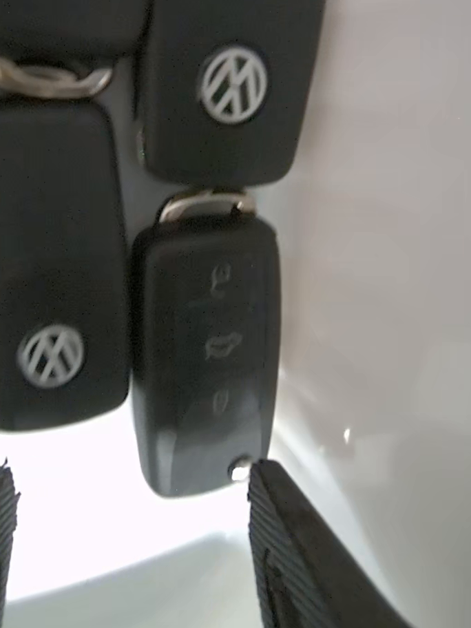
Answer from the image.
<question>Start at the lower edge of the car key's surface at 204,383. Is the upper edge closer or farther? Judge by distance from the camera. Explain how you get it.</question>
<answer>Normal (right, down, forward): [0.40, 0.44, -0.80]
Result: closer</answer>
